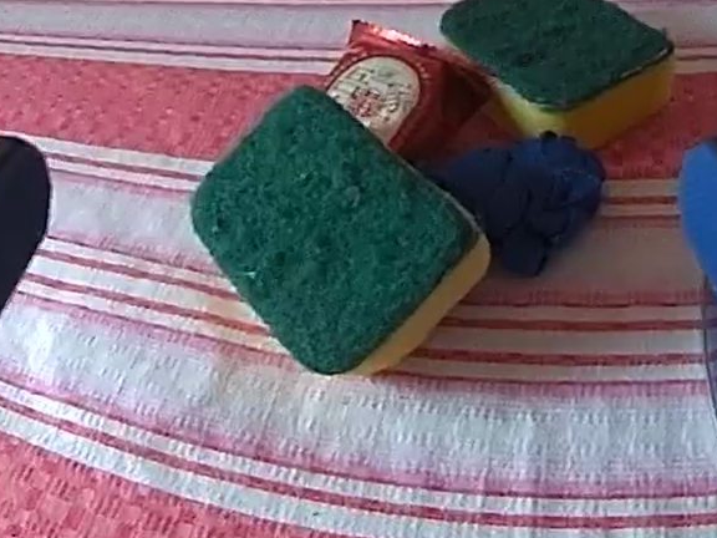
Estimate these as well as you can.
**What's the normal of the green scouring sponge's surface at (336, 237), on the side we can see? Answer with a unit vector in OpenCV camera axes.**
x=-0.36, y=-0.19, z=-0.91

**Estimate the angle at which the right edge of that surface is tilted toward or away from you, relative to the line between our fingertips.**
21° toward me

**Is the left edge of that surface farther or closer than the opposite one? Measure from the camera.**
farther

